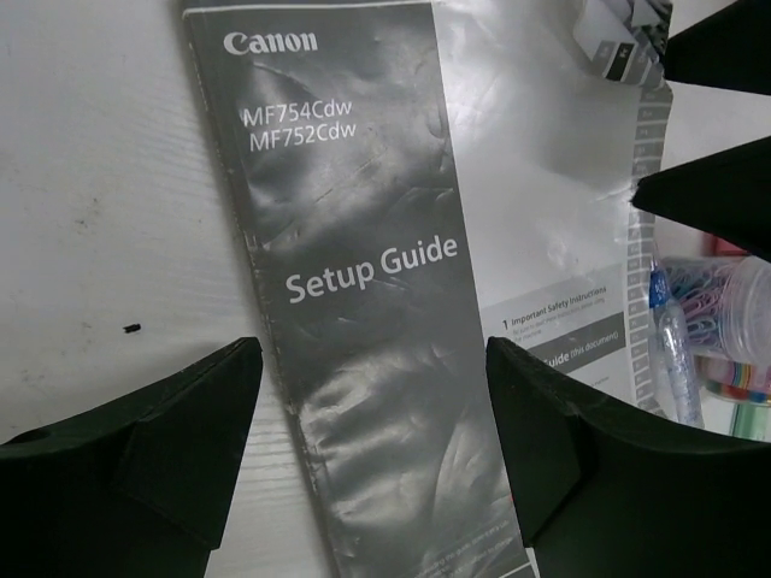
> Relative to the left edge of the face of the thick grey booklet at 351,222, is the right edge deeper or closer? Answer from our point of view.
Deeper
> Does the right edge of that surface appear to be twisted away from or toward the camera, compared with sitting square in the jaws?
Away
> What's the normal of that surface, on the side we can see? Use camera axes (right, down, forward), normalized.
[0.45, 0.07, -0.89]
